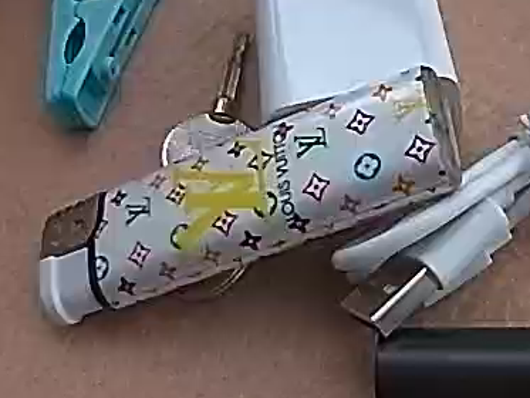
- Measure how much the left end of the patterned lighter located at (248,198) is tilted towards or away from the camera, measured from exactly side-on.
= away by 25°
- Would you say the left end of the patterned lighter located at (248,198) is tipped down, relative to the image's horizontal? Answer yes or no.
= yes
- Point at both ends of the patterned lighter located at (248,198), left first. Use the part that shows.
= (33,284) and (466,116)
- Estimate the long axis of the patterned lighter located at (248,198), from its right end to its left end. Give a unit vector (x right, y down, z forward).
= (-0.86, 0.32, 0.38)
